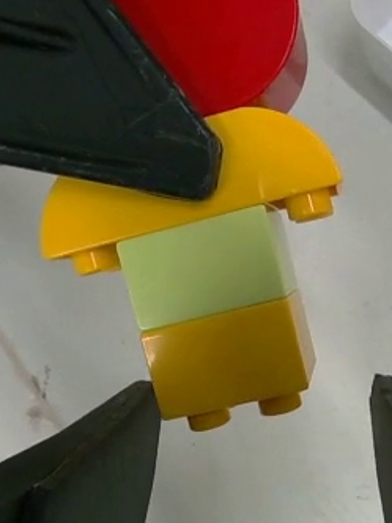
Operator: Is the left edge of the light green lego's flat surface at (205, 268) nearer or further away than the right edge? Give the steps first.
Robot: Normal (right, down, forward): x=-0.24, y=0.08, z=-0.97
Result: Further away.
